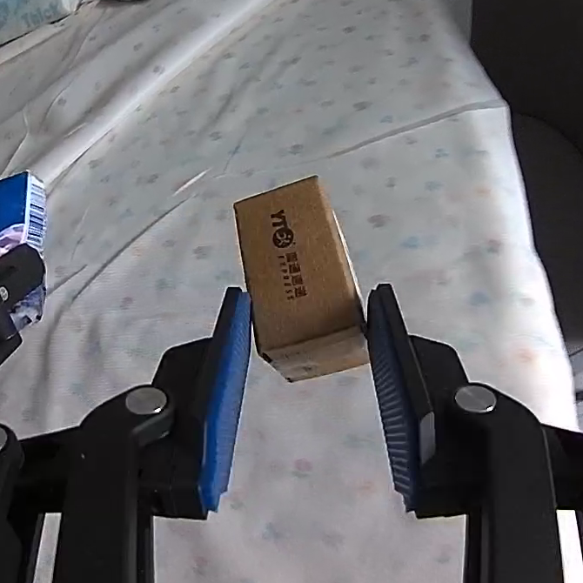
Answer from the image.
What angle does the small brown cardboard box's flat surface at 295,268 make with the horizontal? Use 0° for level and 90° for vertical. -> 12 degrees
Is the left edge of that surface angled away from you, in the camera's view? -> Yes
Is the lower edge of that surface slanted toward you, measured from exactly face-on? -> Yes
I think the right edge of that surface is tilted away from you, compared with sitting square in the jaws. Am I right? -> No
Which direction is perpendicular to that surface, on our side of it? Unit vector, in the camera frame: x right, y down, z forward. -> [-0.26, -0.31, -0.92]
